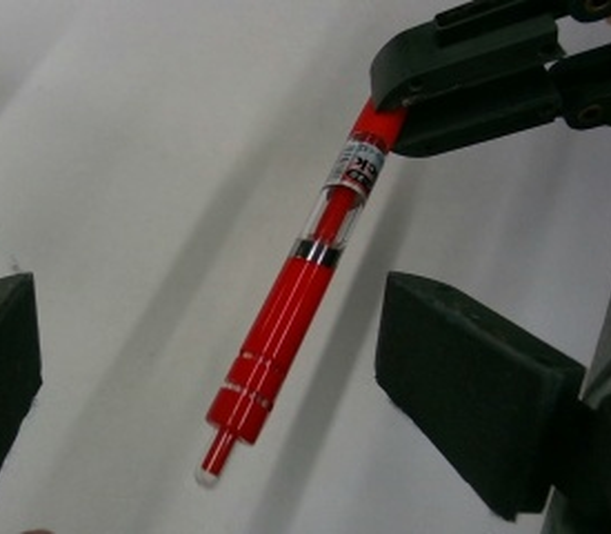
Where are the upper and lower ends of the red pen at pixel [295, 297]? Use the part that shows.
[386, 105] and [206, 481]
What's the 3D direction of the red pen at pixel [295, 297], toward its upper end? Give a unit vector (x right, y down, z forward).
x=0.38, y=-0.80, z=0.46
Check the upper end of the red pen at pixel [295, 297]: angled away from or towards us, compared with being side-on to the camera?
away from us
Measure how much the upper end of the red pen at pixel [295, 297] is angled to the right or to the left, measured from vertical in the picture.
26° to the right
